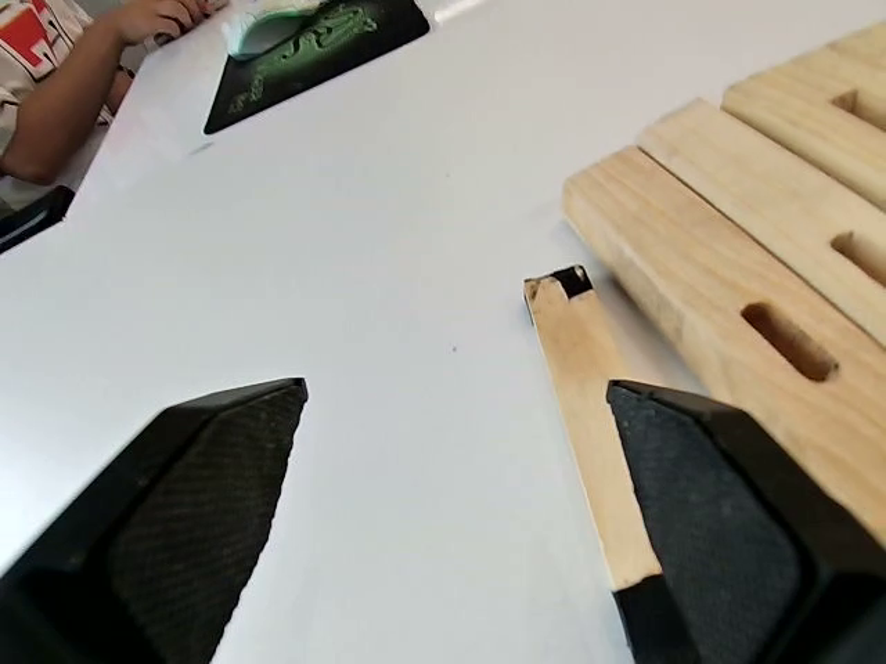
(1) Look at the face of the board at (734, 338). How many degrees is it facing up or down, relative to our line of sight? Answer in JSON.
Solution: {"direction": "up", "degrees": 36}
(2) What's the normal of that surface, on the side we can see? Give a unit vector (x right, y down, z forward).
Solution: (-0.31, -0.59, -0.75)
